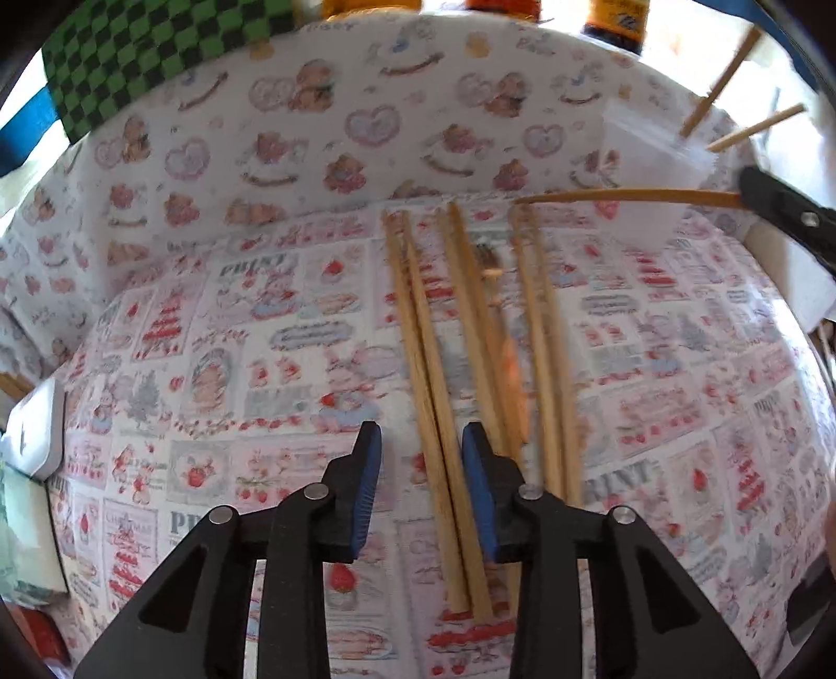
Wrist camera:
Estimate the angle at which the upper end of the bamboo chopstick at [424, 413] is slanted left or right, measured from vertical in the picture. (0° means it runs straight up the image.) left by 11 degrees
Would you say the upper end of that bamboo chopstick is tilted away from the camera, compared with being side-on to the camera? yes
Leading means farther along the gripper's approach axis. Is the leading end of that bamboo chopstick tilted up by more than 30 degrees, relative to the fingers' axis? yes
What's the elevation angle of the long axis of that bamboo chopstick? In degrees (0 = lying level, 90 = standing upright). 0 degrees
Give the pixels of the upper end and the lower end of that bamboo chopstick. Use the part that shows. [387, 210] and [462, 612]
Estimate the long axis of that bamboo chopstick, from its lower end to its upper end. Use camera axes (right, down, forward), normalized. [-0.16, -0.81, 0.57]
